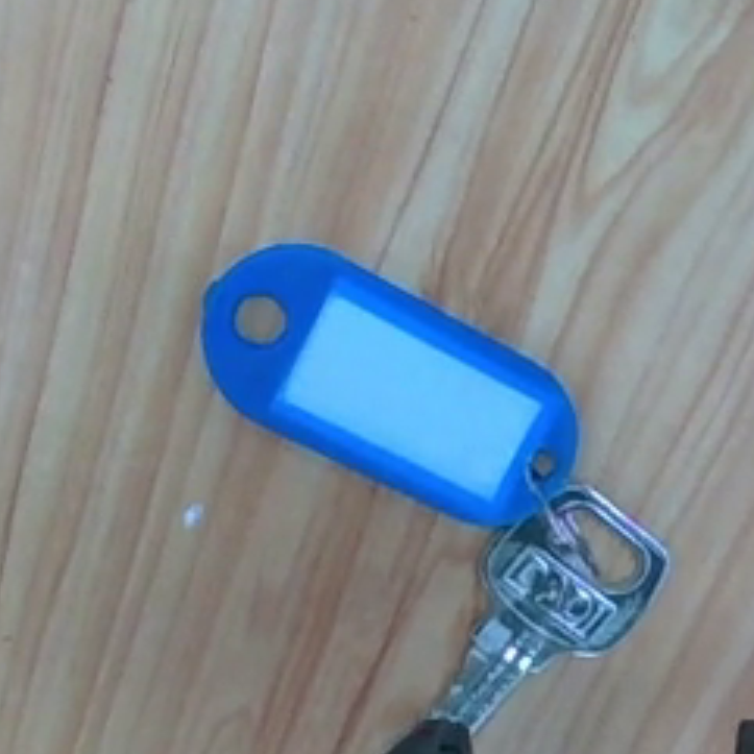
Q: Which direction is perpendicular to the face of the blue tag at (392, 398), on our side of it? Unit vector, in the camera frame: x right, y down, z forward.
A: (0.12, 0.19, -0.98)
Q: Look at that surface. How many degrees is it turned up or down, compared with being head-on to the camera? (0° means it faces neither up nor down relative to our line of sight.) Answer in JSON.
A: {"direction": "down", "degrees": 12}
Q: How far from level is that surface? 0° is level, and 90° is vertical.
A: 2°
